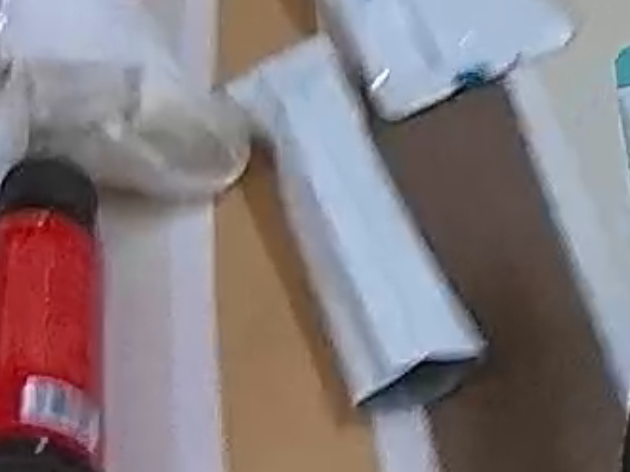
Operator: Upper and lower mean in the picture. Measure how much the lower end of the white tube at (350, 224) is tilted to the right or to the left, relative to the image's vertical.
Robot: 23 deg right
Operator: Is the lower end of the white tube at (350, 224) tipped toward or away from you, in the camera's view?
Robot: toward
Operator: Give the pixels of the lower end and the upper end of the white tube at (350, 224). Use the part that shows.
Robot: (426, 397) and (280, 49)
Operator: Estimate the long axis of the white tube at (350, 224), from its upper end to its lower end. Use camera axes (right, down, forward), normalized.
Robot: (0.24, 0.62, -0.75)
